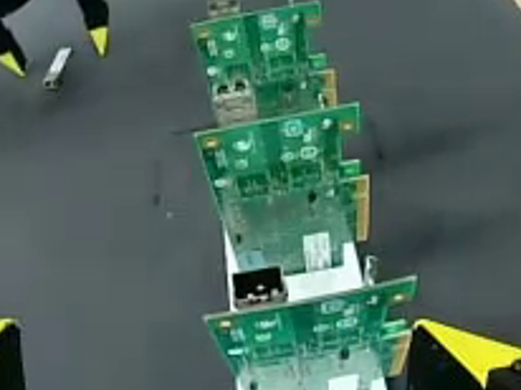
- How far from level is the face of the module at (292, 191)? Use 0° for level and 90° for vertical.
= 90 deg.
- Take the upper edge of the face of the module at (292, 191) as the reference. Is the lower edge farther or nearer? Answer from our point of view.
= Farther.
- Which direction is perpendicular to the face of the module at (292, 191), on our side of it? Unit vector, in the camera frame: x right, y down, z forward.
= x=0.13, y=0.77, z=-0.62
